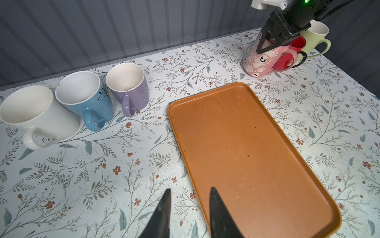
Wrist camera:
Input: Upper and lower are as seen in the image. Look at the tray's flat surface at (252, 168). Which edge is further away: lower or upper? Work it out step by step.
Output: Normal (right, down, forward): (0.06, -0.49, -0.87)
Result: Upper
